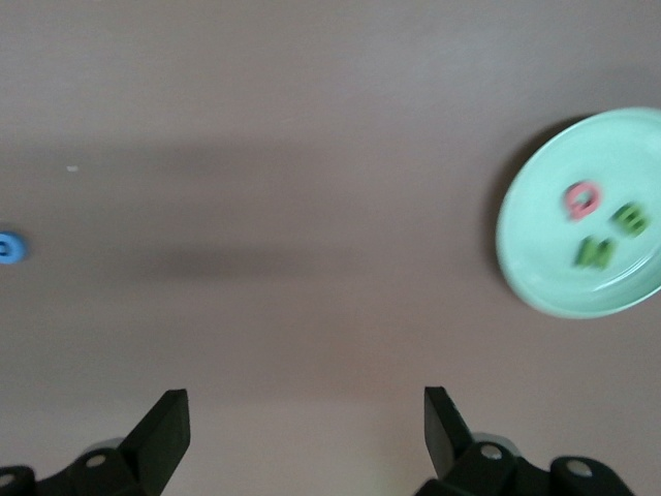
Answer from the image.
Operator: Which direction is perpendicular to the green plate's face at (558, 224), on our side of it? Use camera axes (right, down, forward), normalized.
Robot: (0.00, 0.31, -0.95)
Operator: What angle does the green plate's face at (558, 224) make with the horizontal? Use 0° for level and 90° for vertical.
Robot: 2 deg.
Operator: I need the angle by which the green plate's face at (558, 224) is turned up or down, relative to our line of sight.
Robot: 17 deg down.
